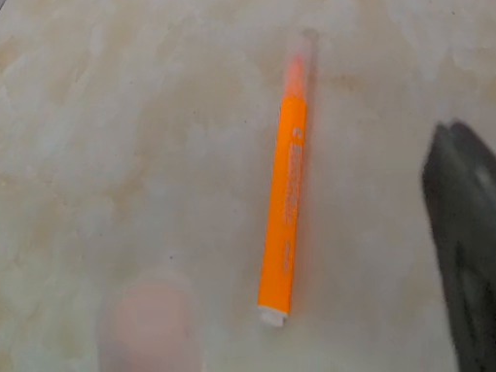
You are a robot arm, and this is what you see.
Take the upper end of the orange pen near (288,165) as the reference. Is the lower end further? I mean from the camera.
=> Nope.
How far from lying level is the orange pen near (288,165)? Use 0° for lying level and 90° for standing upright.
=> 2°.
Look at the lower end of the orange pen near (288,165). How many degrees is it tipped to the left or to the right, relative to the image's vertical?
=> 6° left.
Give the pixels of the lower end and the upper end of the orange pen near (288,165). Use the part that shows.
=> (271,325) and (302,30)
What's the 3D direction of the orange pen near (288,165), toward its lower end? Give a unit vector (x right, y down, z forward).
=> x=-0.18, y=0.95, z=-0.25
